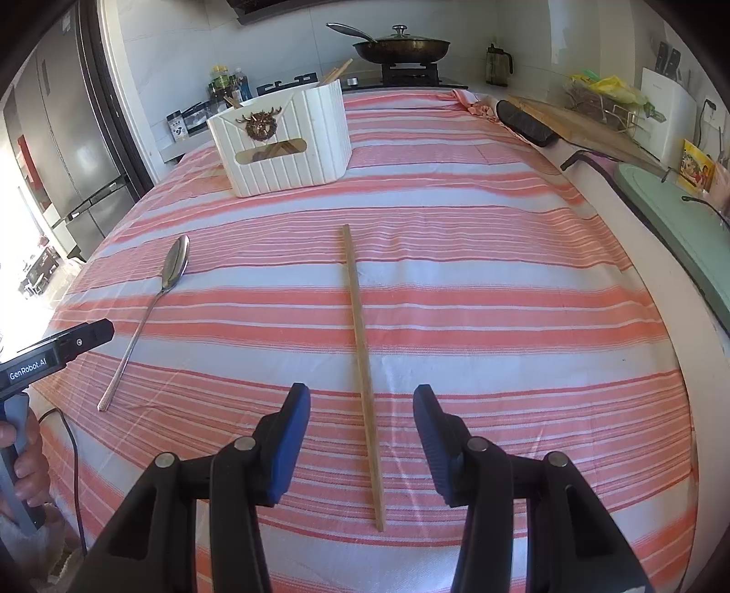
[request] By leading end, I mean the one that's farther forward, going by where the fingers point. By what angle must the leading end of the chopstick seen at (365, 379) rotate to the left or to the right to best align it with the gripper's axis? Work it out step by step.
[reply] Ends: upper (347, 224); lower (382, 531)
Axis, lower to upper (right, down, forward): x=-0.10, y=-0.73, z=0.68
Fingers: x=-0.02, y=-0.19, z=0.98
Result: turn it 7 deg right
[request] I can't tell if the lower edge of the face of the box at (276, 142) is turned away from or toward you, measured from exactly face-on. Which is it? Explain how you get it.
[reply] Normal (right, down, forward): x=-0.08, y=0.76, z=-0.65
Result: away
